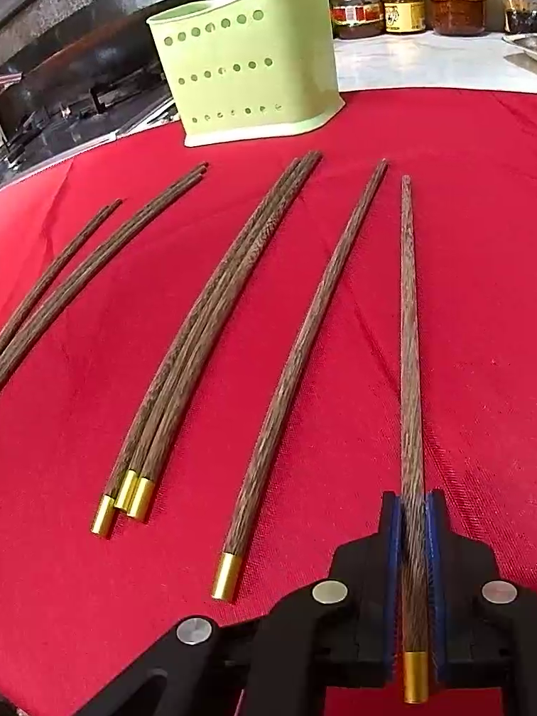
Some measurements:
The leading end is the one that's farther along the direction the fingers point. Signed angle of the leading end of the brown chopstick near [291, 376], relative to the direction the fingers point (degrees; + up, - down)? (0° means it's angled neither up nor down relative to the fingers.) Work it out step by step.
Ends: upper [384, 160]; lower [221, 600]
Axis, lower to upper (right, down, forward): x=0.33, y=-0.79, z=0.52
Fingers: x=0.31, y=-0.17, z=0.94
Result: 43
